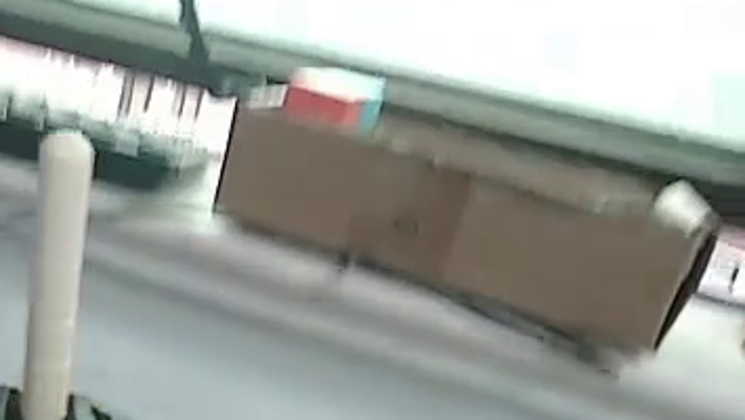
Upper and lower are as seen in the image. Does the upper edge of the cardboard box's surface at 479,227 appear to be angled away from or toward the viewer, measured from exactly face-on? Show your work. Normal (right, down, forward): [-0.25, 0.21, -0.95]
Result: toward
